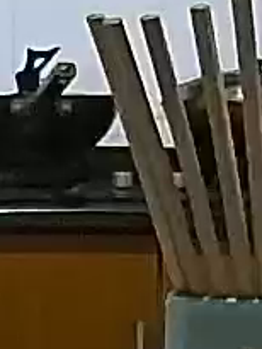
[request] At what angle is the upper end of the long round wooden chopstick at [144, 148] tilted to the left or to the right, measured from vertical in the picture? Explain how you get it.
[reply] Ends: upper [104, 12]; lower [182, 286]
Result: 16° left
